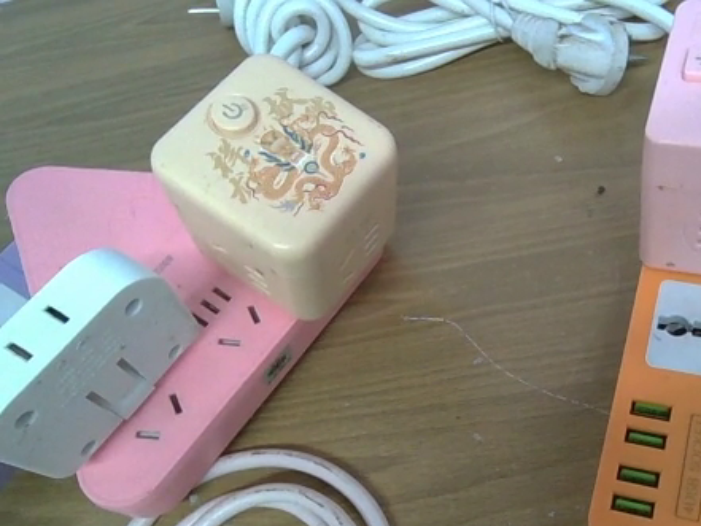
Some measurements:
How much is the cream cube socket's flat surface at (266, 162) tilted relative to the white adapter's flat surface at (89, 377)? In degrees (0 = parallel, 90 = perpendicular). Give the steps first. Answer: Normal (right, down, forward): [-0.05, -0.42, -0.91]
Other normal: [0.80, 0.49, -0.34]
Result: 87 degrees.
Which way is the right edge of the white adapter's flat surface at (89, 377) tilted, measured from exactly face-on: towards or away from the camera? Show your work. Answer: Normal (right, down, forward): [0.80, 0.49, -0.34]
Result: Away.
